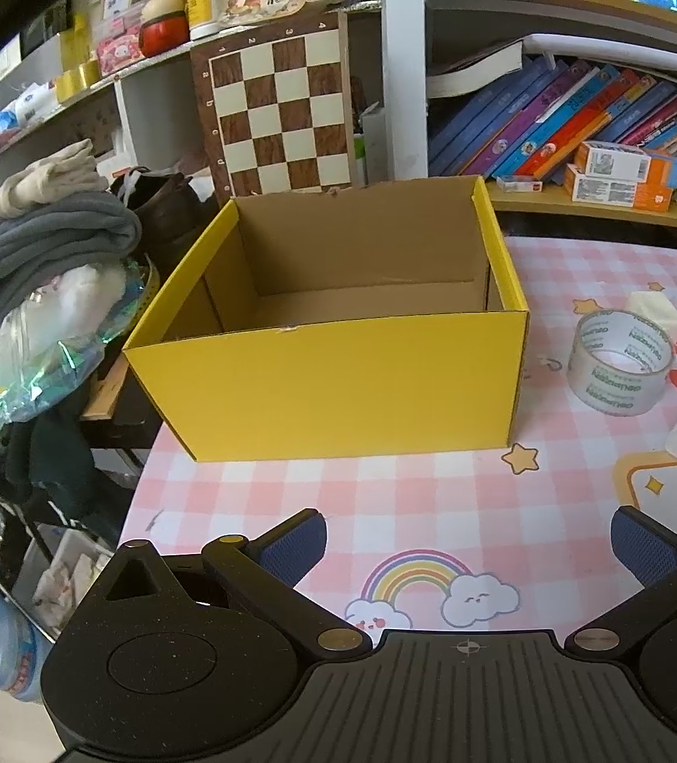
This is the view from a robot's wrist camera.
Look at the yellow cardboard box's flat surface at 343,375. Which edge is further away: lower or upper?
lower
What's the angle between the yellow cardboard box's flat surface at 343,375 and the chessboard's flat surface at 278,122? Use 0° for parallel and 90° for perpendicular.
1°
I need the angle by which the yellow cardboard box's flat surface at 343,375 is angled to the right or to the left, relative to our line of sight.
left by 8°
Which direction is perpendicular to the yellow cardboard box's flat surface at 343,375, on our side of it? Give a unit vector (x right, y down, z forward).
(-0.10, 0.71, -0.70)
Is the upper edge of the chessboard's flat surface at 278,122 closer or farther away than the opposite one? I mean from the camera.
closer
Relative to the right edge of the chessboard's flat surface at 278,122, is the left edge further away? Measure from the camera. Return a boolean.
true
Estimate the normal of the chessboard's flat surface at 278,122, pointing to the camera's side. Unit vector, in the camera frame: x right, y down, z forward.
(-0.12, 0.71, -0.70)
